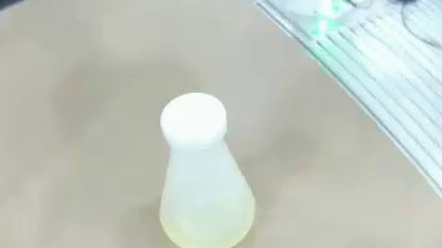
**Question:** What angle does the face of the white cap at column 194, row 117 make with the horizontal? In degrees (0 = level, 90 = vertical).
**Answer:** 1 deg

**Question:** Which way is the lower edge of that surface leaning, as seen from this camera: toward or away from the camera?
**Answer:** Toward the camera

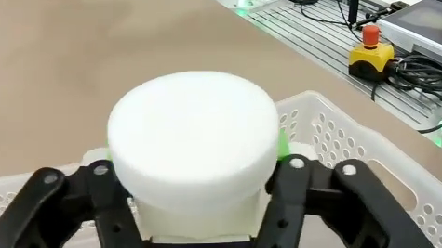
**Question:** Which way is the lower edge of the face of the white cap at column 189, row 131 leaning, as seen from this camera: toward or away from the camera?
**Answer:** Toward the camera

